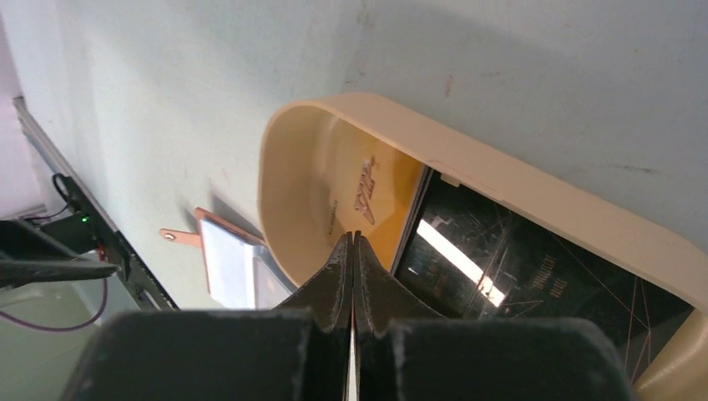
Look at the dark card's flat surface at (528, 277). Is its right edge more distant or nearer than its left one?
nearer
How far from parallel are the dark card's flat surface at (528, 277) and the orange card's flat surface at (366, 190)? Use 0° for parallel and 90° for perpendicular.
4 deg
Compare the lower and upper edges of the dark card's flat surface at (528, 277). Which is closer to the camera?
upper
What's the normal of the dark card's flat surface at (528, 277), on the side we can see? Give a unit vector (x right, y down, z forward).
x=-0.71, y=0.29, z=-0.64
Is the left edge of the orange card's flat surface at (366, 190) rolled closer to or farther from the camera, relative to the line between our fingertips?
farther
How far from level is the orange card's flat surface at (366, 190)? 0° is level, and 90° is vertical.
9 deg
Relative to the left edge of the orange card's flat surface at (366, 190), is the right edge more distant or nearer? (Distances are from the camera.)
nearer
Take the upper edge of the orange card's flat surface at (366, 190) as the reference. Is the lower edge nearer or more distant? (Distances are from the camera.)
more distant
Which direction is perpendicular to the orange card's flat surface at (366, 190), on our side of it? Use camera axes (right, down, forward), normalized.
x=-0.72, y=0.23, z=-0.66
